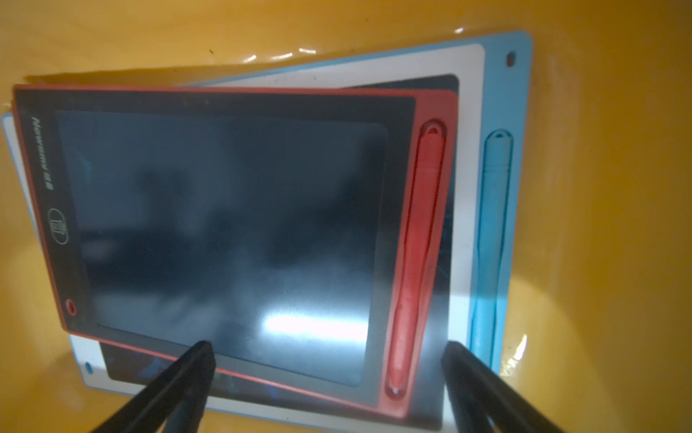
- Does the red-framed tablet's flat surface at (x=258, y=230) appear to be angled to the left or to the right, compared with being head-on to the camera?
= Left.
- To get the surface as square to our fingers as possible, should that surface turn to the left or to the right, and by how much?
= Turn it right by 10 degrees.
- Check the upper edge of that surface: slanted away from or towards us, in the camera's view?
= Towards.
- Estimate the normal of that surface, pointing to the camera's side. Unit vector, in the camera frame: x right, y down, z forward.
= x=-0.12, y=0.19, z=-0.97
